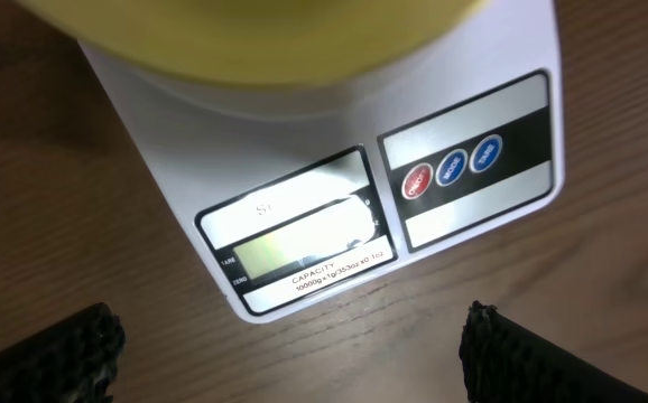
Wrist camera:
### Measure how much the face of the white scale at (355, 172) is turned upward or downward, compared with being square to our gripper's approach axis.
4° upward

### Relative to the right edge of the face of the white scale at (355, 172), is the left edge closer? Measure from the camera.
yes

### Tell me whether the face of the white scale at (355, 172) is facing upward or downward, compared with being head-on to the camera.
downward

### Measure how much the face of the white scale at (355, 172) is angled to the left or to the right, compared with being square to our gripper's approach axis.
9° to the right

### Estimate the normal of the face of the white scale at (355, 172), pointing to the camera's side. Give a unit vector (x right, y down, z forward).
x=0.22, y=0.37, z=-0.90

